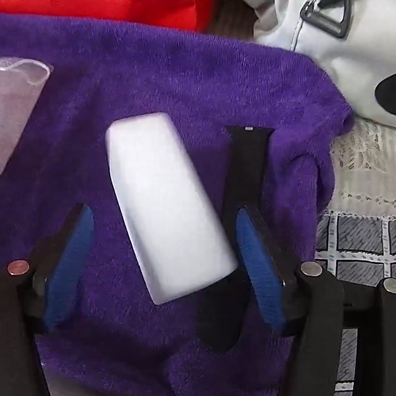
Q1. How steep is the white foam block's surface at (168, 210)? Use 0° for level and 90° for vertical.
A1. 4 deg

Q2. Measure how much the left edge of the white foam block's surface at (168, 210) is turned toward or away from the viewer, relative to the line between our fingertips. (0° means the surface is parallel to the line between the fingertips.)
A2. 1 deg toward

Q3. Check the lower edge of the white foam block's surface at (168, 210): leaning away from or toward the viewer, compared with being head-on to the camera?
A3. Toward

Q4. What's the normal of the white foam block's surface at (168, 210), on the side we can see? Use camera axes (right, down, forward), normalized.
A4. (0.13, -0.33, -0.93)

